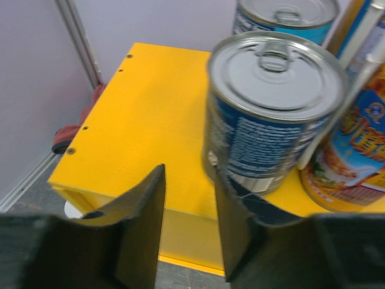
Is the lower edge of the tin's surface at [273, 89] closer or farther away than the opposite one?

Closer.

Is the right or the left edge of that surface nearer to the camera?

The left edge.

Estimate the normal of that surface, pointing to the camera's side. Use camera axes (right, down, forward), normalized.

(0.08, -0.58, -0.81)

